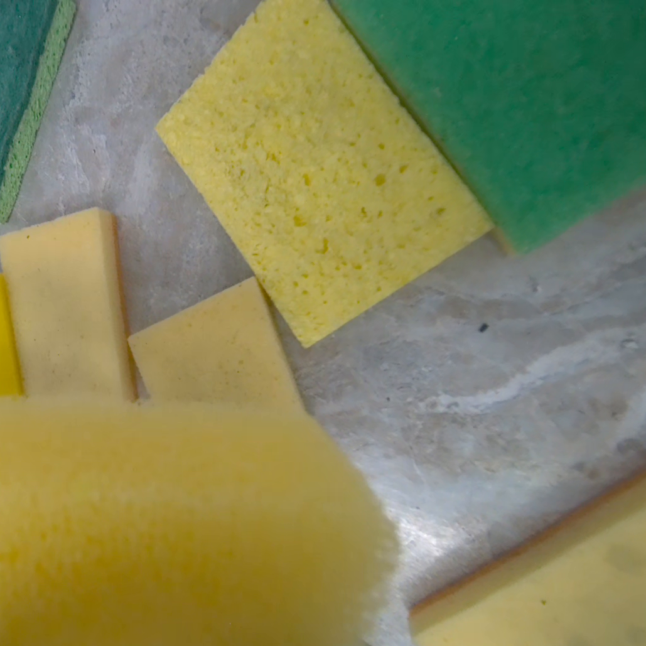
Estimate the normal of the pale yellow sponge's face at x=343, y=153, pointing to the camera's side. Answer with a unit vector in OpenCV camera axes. (-0.06, 0.08, -0.99)
